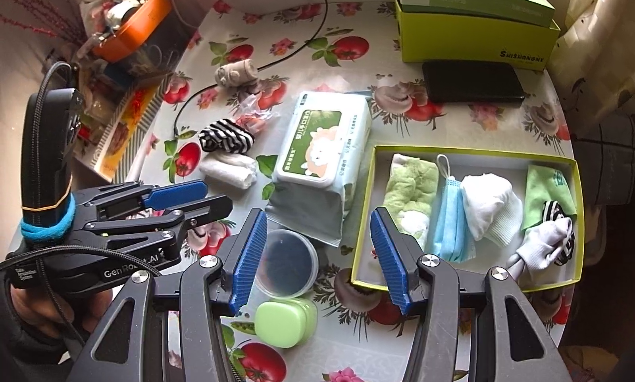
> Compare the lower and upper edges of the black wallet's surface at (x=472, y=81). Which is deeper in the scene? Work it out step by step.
Normal (right, down, forward): x=-0.29, y=-0.28, z=-0.91
Result: Upper
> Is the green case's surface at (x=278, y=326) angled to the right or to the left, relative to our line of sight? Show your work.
Normal (right, down, forward): x=-0.25, y=-0.29, z=-0.92
Result: Left
